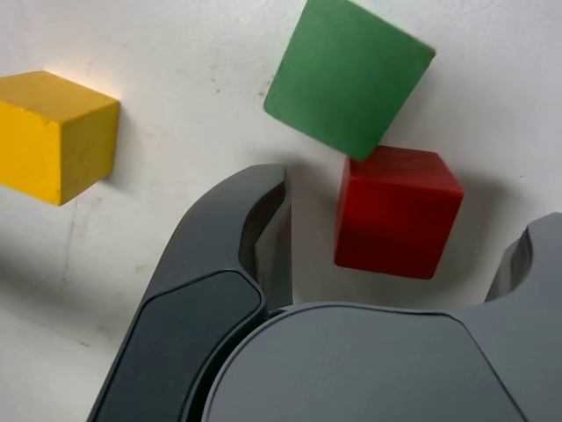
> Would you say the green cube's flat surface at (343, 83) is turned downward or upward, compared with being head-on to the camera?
Down
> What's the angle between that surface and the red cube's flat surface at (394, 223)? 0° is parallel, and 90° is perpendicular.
9 deg
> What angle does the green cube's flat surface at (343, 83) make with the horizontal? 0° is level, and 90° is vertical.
2 deg
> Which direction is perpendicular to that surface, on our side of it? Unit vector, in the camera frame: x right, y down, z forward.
x=-0.15, y=0.52, z=-0.84
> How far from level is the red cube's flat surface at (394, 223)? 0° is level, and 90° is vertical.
9 deg
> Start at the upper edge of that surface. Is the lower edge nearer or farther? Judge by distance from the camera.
Farther
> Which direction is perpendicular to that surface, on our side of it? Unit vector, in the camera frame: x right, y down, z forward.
x=-0.12, y=0.39, z=-0.91
